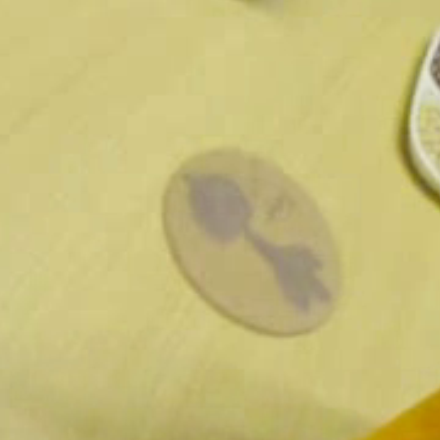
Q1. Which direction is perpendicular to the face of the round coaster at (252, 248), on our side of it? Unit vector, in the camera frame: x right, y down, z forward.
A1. (0.50, -0.41, -0.76)

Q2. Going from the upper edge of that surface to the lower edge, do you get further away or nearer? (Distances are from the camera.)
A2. nearer

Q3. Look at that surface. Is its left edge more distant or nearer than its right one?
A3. nearer

